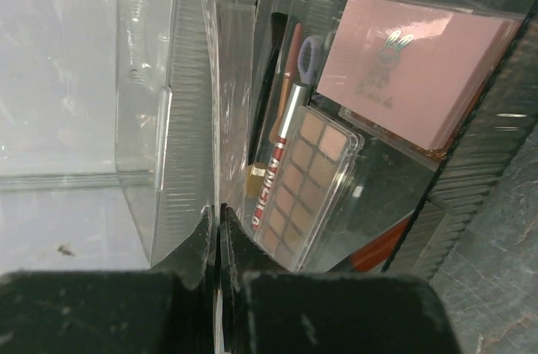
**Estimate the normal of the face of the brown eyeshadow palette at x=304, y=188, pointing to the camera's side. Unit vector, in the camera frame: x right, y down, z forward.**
x=-0.81, y=0.11, z=-0.58

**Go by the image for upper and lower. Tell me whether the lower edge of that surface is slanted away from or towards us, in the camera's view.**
Away from us

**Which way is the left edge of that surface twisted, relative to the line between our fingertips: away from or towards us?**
Away from us

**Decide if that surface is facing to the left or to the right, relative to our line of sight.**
To the left

